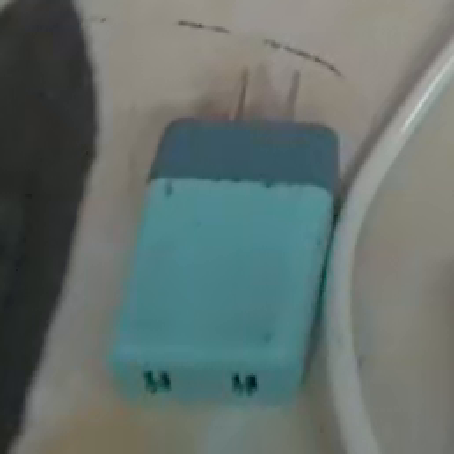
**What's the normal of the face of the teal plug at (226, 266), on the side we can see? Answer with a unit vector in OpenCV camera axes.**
x=-0.11, y=-0.31, z=-0.95

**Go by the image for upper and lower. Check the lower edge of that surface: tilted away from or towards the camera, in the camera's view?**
towards

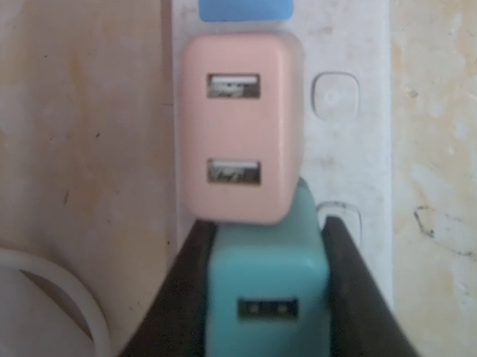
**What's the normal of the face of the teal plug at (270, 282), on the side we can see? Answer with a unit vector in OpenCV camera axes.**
x=-0.09, y=0.39, z=-0.92

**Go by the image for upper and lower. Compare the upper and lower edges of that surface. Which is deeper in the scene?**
lower

